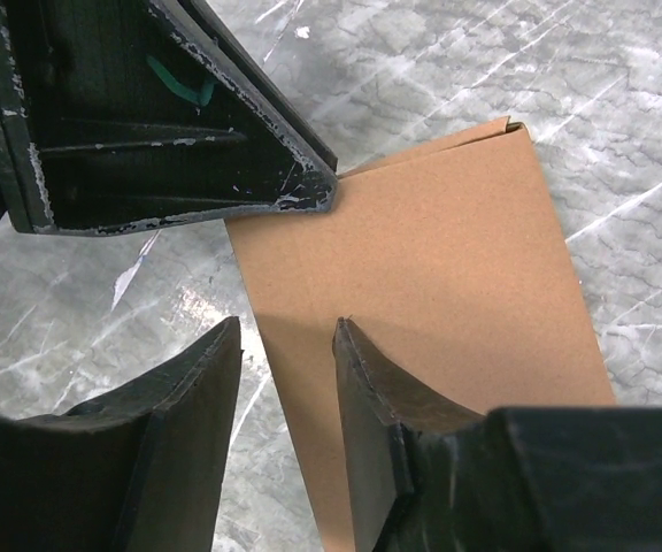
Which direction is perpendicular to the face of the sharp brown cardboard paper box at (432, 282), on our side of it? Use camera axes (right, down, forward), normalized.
[-0.02, 0.00, -1.00]
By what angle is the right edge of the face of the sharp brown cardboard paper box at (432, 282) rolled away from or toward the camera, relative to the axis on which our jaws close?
4 deg toward the camera
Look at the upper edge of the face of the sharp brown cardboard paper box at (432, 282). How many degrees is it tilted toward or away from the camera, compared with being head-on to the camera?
1 deg toward the camera
